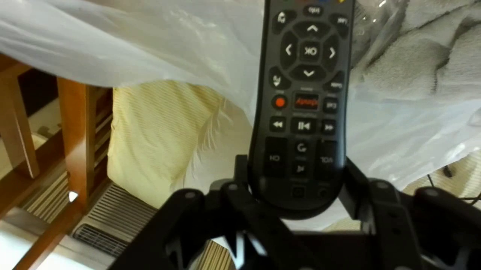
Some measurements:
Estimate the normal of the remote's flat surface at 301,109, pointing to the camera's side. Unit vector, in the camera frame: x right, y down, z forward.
(-0.05, 0.06, -1.00)
